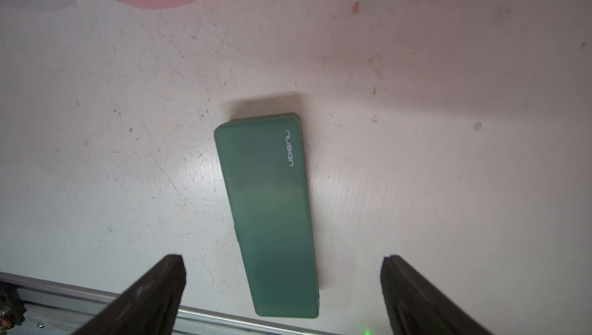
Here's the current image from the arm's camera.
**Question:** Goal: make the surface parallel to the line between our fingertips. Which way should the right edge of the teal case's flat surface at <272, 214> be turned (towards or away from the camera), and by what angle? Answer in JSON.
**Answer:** {"turn": "away", "degrees": 4}

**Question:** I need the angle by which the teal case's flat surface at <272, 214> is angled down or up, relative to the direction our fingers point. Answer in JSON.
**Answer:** {"direction": "up", "degrees": 8}

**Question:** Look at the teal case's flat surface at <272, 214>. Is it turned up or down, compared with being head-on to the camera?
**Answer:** Down

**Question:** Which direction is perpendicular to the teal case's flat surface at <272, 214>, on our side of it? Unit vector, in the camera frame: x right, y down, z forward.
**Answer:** (-0.03, 0.39, -0.92)

